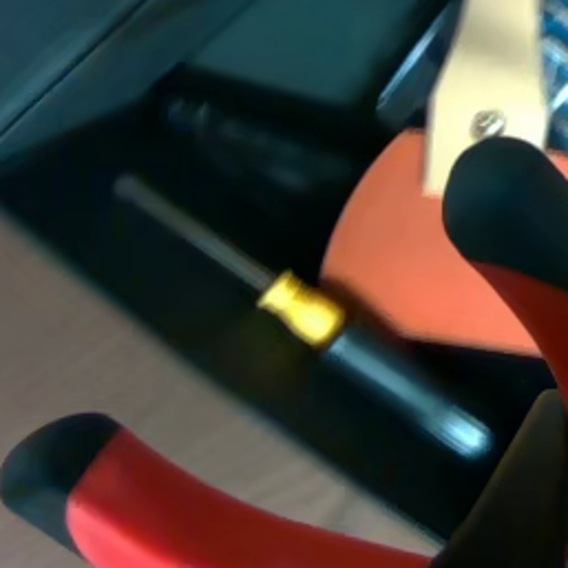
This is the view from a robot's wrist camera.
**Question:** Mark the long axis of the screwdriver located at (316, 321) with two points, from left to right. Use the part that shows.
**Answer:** (121, 177) and (490, 448)

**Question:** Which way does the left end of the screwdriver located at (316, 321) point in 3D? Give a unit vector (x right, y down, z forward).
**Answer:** x=-0.77, y=-0.64, z=-0.06

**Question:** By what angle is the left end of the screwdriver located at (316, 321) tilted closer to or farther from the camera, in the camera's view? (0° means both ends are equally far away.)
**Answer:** Closer by 7°.

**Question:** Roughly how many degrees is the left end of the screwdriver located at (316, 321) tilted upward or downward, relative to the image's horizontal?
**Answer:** Up by 36°.

